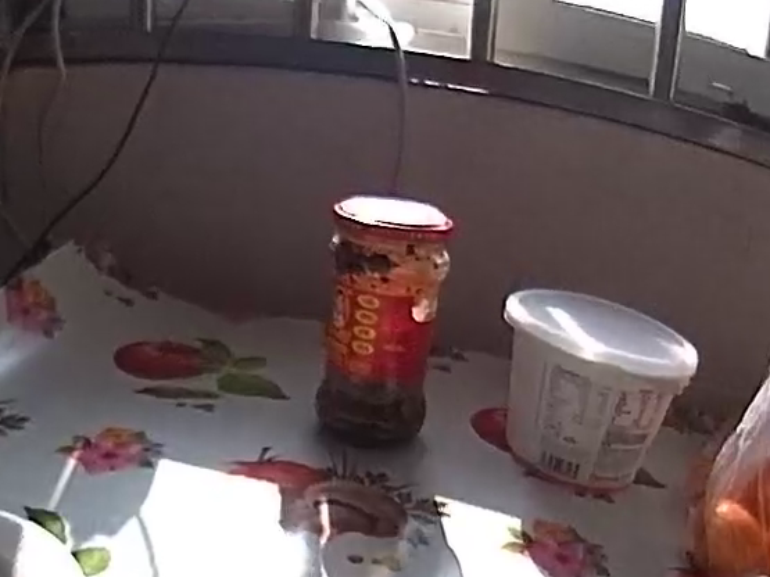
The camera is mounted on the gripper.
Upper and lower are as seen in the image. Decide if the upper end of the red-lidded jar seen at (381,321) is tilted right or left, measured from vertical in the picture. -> Right.
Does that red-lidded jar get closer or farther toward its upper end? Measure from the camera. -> Closer.
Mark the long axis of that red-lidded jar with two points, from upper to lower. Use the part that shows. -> (398,198) and (362,445)
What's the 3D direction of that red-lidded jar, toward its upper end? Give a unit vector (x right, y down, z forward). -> (0.15, -0.95, -0.28)
